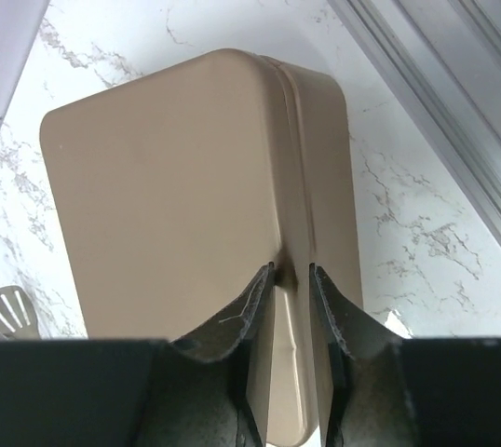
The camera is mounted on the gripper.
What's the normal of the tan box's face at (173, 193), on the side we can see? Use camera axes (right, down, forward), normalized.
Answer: [-0.60, 0.21, -0.78]
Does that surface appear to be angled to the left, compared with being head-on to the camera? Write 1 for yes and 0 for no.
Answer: 1
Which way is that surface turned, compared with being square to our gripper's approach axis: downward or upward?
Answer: up
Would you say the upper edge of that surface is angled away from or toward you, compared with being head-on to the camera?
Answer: toward
